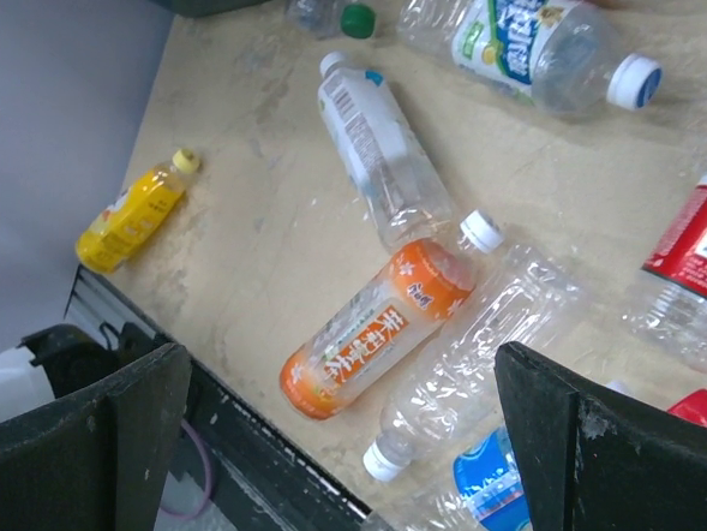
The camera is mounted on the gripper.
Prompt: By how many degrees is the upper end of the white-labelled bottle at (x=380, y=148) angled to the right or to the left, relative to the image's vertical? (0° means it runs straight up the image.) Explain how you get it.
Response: Ends: upper (x=330, y=53); lower (x=426, y=236)
Result: 28° left

